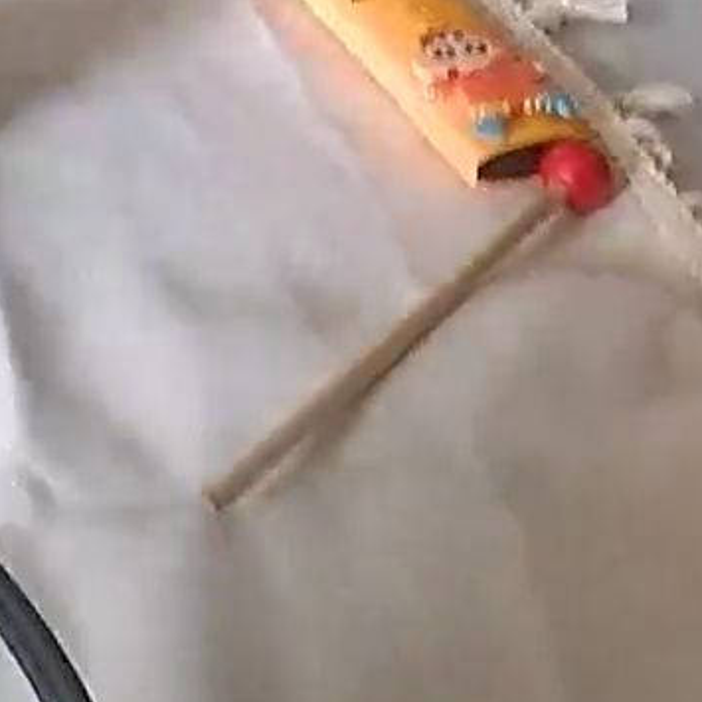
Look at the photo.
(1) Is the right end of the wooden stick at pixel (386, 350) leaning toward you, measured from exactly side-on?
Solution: No
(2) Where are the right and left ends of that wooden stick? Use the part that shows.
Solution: (560, 197) and (210, 505)
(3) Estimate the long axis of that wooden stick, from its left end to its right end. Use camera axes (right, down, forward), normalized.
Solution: (0.63, -0.55, 0.55)
